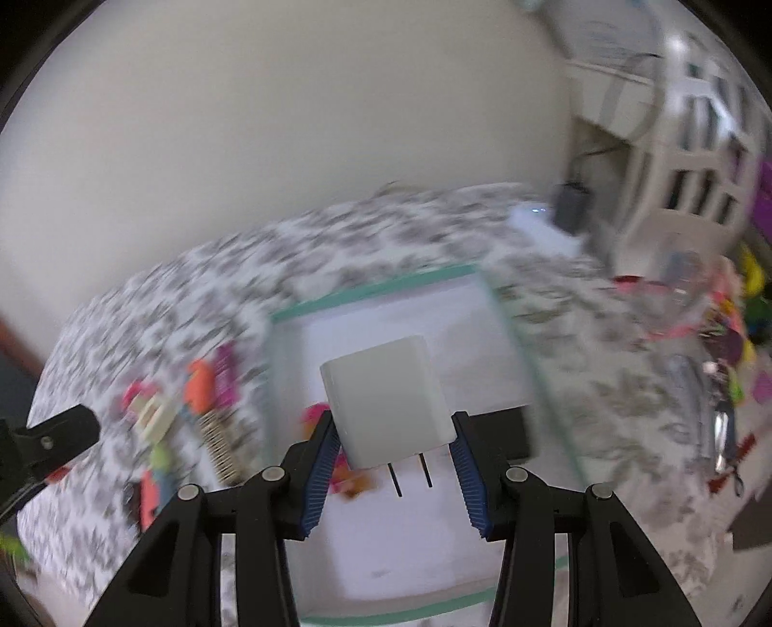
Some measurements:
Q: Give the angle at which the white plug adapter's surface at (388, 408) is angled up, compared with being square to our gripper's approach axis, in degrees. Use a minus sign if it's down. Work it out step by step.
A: Normal (right, down, forward): (-0.07, -0.25, -0.97)
Fingers: (0.01, -0.17, 0.99)
Result: 24
